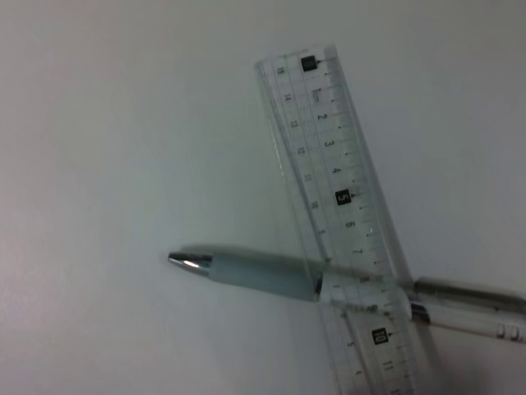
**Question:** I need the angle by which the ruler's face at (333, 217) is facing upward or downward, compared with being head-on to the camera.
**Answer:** Downward by 5 degrees

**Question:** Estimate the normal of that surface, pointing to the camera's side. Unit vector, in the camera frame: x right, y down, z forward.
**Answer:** [-0.04, 0.05, -1.00]

